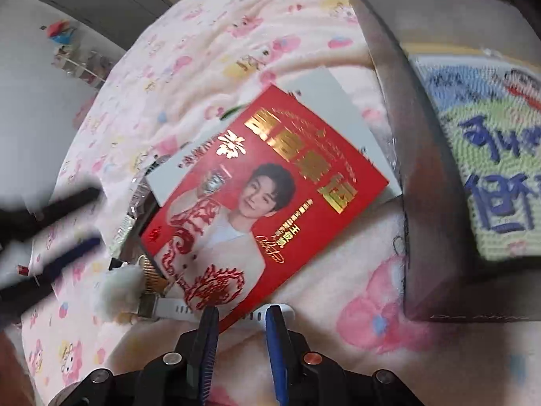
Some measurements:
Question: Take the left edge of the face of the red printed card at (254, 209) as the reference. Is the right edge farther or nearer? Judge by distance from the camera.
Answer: nearer

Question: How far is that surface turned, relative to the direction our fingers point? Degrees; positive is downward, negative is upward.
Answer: -7

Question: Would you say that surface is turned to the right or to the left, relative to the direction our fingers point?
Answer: to the left

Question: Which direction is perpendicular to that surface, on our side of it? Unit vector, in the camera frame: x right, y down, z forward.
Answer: [-0.24, -0.05, -0.97]

